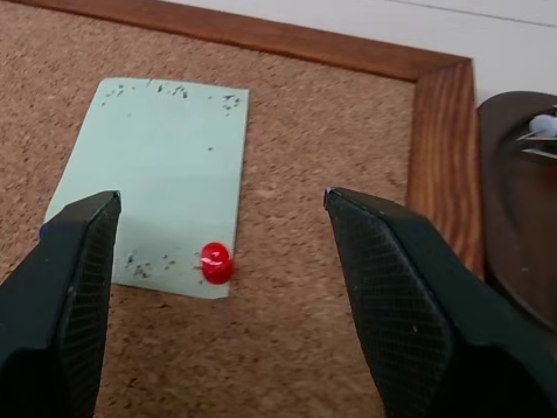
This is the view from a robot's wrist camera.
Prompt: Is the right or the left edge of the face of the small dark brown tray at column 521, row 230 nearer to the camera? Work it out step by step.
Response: Normal (right, down, forward): (0.22, -0.56, -0.80)
Result: The left edge.

